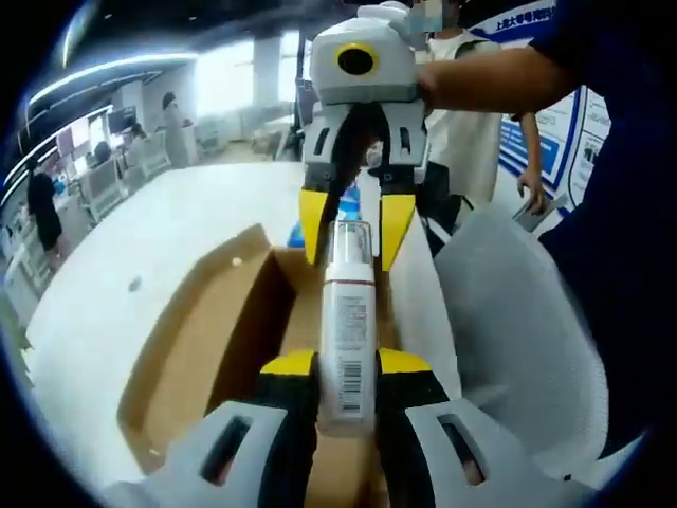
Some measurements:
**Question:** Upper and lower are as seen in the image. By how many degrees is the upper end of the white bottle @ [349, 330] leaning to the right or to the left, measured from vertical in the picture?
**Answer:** 0 degrees.

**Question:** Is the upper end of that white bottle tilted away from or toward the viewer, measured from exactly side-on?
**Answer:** Away from the viewer.

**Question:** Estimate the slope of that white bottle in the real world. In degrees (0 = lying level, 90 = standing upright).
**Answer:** 19 degrees.

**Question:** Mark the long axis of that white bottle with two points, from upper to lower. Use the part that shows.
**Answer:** [349, 221] and [349, 436]

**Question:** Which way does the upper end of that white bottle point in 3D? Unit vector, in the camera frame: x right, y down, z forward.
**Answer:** [0.02, -0.86, 0.51]

